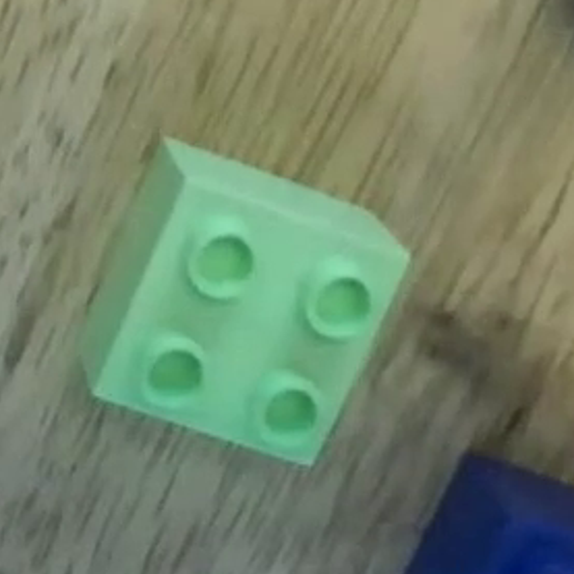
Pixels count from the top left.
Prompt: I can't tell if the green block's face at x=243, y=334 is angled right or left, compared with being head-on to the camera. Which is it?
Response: Right

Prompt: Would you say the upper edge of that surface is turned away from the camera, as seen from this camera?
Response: Nope

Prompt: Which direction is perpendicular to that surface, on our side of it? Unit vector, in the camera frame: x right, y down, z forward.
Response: x=0.23, y=0.31, z=-0.92

